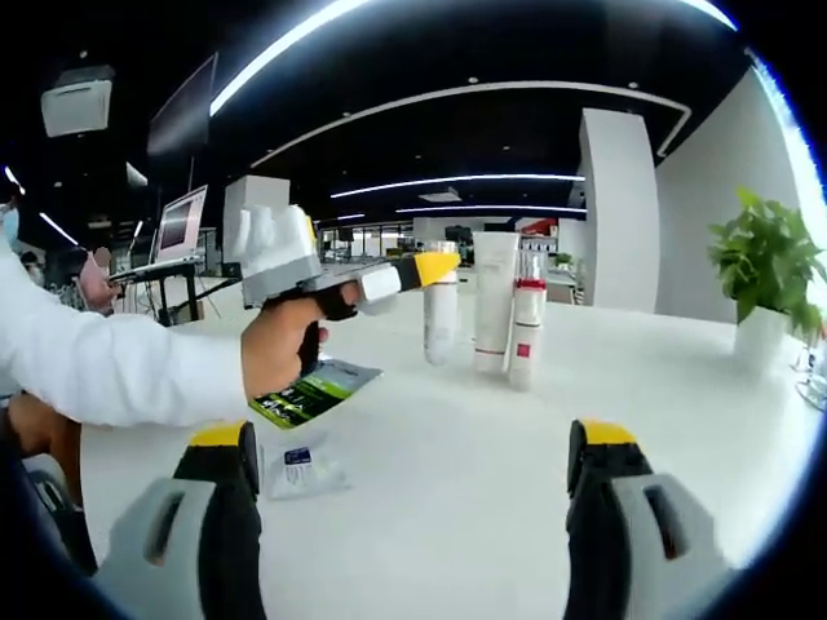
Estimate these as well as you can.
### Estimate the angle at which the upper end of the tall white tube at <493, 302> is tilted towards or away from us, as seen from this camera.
Towards by 7 deg.

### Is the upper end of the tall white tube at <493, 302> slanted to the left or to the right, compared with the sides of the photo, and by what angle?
Right by 2 deg.

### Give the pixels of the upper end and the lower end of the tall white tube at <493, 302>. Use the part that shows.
<494, 232> and <489, 373>

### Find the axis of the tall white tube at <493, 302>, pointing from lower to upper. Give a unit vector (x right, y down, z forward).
x=0.00, y=-0.99, z=-0.14

